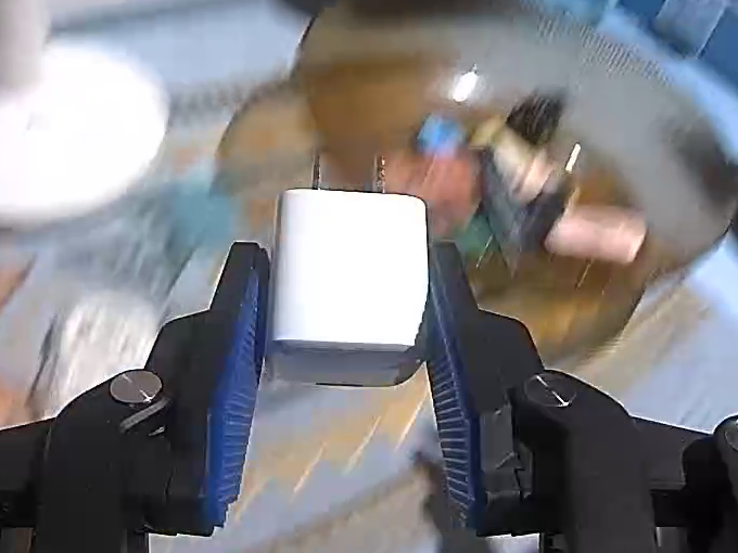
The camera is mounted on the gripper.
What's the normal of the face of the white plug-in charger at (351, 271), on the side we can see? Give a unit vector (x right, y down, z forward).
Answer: x=0.22, y=-0.37, z=-0.90
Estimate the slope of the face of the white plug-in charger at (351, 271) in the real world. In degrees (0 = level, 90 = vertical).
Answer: 17°
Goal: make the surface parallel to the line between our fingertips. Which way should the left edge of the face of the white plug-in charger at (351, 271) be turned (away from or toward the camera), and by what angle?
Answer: turn it 10° away from the camera
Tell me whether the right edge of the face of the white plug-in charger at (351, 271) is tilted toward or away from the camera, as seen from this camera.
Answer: away from the camera
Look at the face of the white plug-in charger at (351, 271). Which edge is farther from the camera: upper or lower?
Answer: the upper edge
